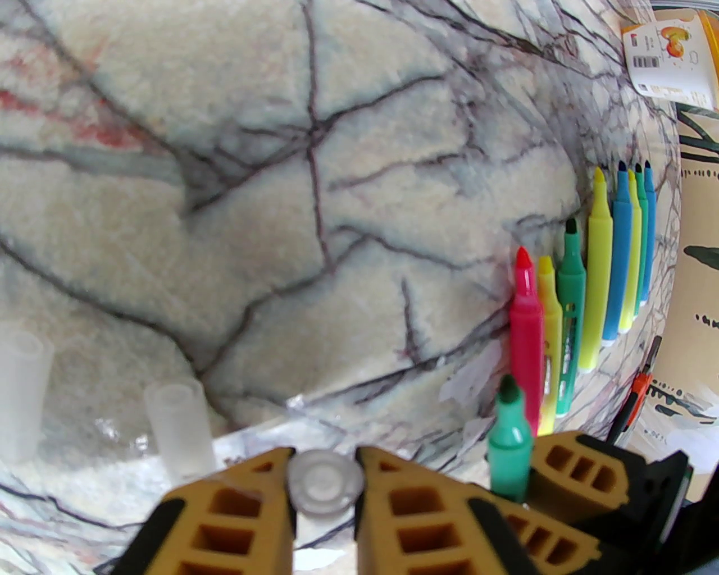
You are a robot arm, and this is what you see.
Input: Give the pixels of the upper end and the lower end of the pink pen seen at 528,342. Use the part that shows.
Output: 518,247 and 529,435
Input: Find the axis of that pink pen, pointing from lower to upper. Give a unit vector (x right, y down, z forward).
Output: x=-0.26, y=-0.92, z=-0.28
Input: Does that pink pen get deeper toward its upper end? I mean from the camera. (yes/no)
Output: No.
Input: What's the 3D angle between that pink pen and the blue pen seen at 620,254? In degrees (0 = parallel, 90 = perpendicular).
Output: 11 degrees.
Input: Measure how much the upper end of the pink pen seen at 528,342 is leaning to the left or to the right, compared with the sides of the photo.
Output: Left by 3 degrees.
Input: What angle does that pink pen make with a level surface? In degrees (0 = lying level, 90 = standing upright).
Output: 8 degrees.
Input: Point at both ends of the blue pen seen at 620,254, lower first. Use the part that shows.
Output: 607,346 and 622,161
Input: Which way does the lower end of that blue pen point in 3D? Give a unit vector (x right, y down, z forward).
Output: x=0.06, y=0.95, z=0.30
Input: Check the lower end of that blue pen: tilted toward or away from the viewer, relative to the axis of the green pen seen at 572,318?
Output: Toward.
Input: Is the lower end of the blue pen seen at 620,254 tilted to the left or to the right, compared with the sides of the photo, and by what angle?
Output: Left by 5 degrees.
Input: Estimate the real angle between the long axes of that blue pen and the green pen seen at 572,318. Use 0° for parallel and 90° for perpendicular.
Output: 12 degrees.
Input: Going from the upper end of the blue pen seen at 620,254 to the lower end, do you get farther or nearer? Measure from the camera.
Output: Farther.
